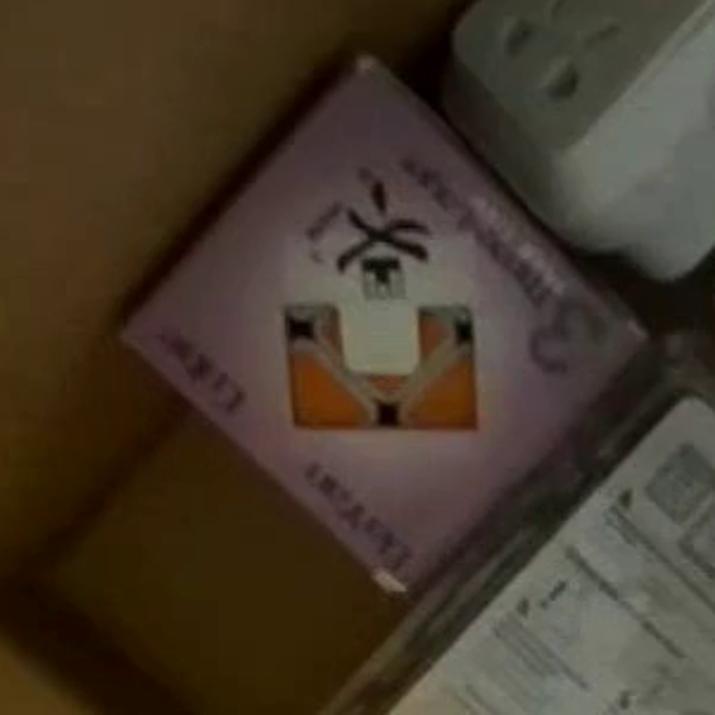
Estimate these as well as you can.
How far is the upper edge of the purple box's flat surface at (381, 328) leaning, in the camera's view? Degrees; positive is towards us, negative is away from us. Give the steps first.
Normal (right, down, forward): (-0.11, 0.06, -0.99)
Result: 3
